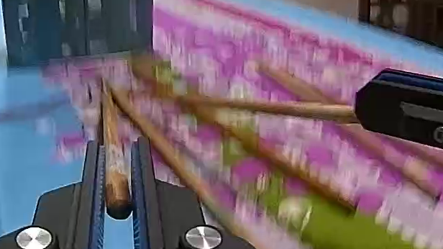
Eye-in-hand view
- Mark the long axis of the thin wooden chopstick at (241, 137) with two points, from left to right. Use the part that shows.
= (126, 66) and (356, 207)
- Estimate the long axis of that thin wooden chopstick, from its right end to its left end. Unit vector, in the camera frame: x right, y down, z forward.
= [-0.60, -0.37, 0.71]
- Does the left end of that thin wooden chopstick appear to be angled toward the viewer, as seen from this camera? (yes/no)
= No
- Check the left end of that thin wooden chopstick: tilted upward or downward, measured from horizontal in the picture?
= Up
